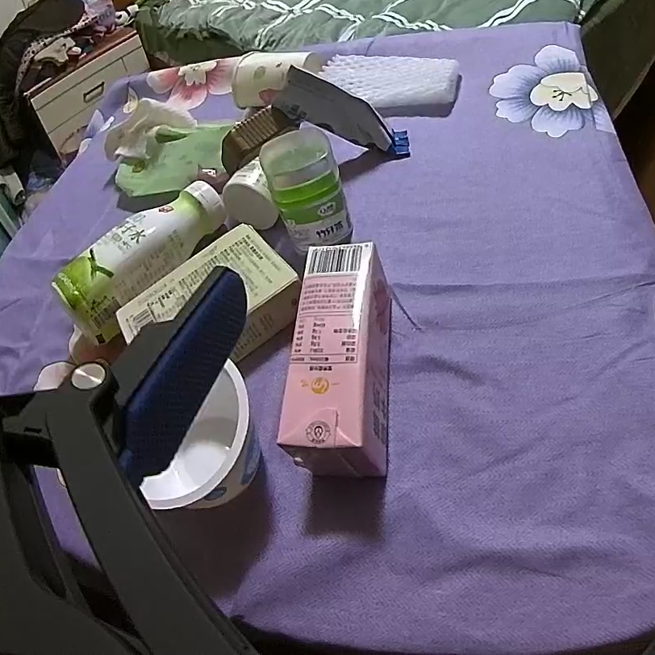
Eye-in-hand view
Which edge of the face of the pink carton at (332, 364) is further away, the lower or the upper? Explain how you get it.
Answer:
Normal (right, down, forward): x=-0.27, y=-0.53, z=-0.80
Result: The upper edge
